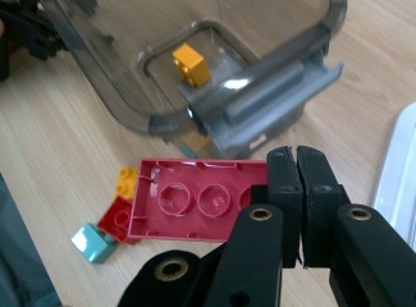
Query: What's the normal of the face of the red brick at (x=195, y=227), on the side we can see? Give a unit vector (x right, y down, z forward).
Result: x=-0.29, y=-0.23, z=-0.93
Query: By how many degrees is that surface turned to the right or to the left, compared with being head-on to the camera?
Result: to the left by 20°
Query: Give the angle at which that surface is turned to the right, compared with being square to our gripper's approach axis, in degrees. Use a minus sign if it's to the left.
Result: -6
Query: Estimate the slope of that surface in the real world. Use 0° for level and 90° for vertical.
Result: 10°
